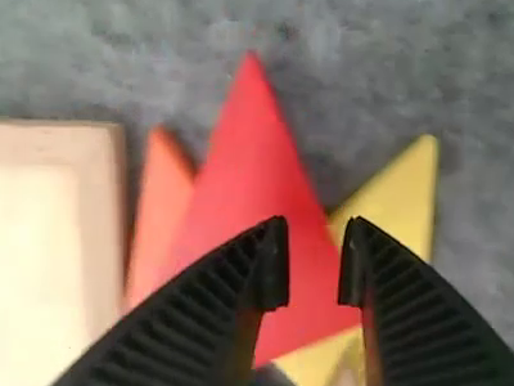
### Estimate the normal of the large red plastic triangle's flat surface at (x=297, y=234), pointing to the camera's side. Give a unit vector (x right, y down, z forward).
(-0.08, 0.27, -0.96)

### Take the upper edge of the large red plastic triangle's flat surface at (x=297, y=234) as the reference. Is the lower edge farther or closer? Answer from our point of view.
Farther

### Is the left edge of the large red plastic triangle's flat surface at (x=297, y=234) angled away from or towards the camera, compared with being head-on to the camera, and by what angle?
Away by 1 degree

